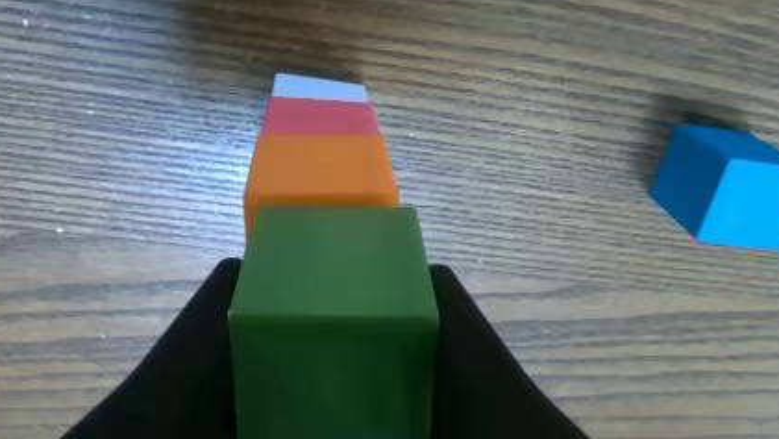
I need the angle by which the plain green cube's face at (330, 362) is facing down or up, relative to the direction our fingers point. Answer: up by 12°
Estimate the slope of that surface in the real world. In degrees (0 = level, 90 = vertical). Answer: 3°
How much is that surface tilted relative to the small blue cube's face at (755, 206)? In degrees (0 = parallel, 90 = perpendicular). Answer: 3°
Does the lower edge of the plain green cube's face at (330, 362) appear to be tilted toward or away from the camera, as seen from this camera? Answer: away from the camera
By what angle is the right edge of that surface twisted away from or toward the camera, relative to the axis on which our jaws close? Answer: away from the camera by 2°
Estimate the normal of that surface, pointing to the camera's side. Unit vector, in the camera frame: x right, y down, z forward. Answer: [0.11, 0.44, -0.89]
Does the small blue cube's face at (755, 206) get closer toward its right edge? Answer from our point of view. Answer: no
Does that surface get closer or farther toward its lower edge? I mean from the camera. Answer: farther
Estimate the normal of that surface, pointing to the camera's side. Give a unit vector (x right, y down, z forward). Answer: [0.09, 0.48, -0.87]
